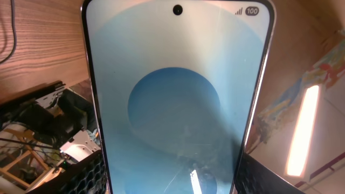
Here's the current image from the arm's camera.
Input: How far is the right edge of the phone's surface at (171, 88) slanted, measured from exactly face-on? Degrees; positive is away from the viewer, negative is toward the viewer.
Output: -2
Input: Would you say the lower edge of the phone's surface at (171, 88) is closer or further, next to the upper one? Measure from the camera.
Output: Further.
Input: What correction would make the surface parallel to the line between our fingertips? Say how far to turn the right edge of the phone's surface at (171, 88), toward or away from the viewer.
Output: Turn it 1° away from the viewer.
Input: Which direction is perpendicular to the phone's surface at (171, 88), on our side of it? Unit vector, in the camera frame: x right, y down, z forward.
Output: x=-0.03, y=0.38, z=-0.92
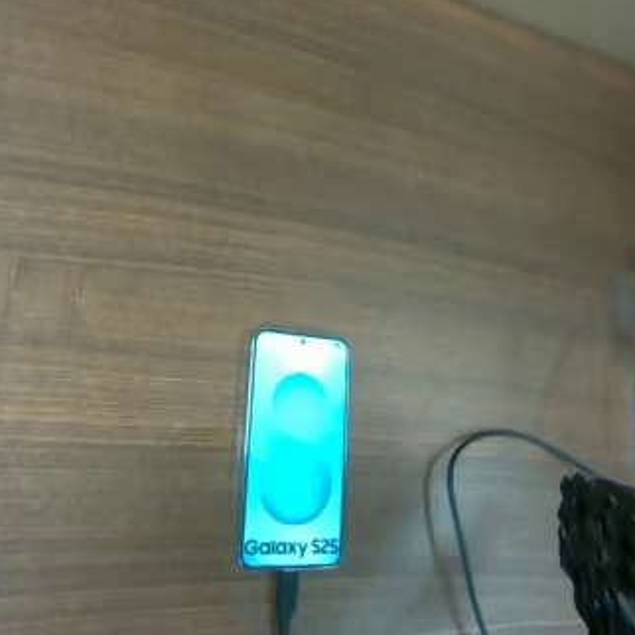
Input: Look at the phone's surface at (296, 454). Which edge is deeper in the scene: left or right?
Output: Right.
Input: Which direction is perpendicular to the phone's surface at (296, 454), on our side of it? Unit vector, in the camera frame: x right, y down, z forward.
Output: x=0.43, y=-0.14, z=-0.89
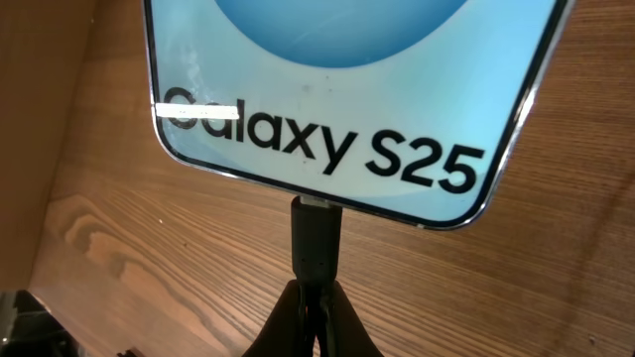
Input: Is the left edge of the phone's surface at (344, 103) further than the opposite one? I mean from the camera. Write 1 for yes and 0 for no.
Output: 1
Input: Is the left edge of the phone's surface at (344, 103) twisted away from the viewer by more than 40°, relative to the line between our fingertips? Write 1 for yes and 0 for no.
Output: 0
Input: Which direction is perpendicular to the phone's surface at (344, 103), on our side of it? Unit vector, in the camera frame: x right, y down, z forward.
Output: x=-0.29, y=0.30, z=-0.91
